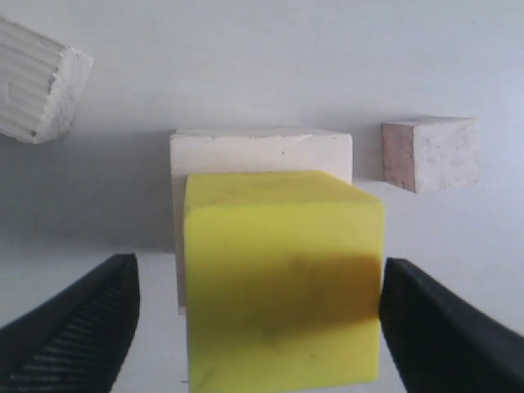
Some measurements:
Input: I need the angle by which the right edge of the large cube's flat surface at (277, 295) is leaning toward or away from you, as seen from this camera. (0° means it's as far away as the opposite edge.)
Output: away from me by 12°
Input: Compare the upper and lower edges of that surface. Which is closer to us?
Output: the upper edge
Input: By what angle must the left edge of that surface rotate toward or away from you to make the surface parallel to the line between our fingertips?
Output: turn it away from me by 9°
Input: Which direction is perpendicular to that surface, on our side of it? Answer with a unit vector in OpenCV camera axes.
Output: [0.16, 0.19, -0.97]
